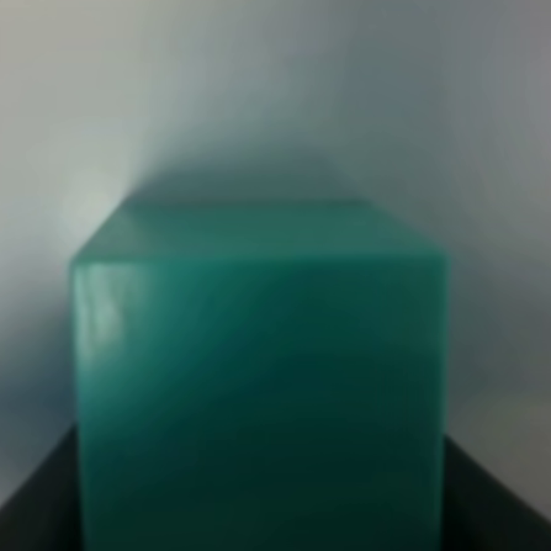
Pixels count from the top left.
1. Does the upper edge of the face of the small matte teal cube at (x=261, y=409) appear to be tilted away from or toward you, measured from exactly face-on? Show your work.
Normal (right, down, forward): [0.11, 0.23, -0.97]
Result: Toward me
